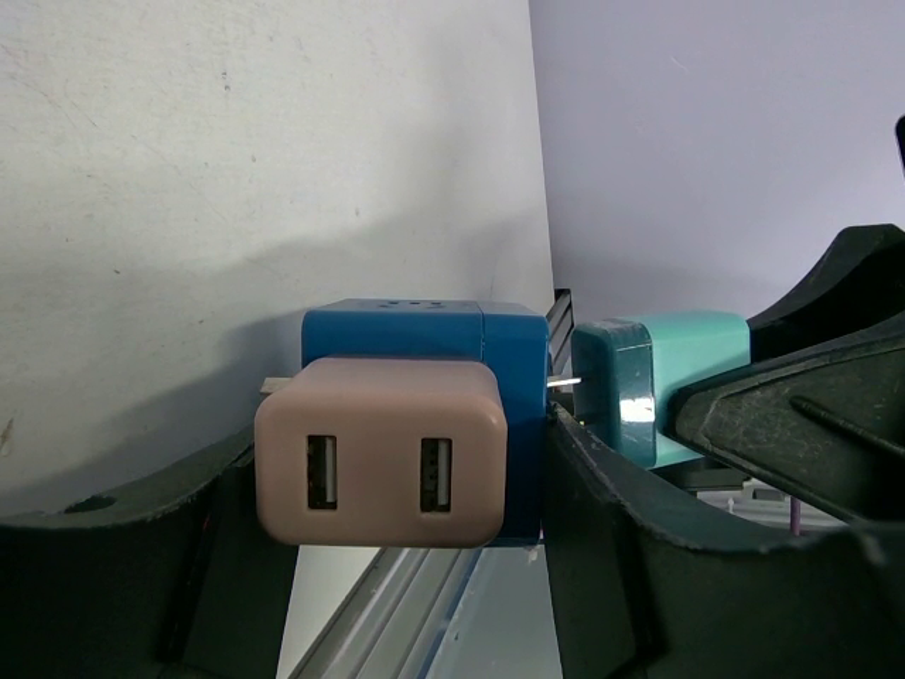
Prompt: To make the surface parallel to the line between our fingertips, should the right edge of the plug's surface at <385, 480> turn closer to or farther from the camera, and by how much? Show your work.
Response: Normal (right, down, forward): [0.07, 0.04, -1.00]
Line between the fingertips: [1.00, 0.01, 0.00]
Result: turn it closer to the camera by 4°

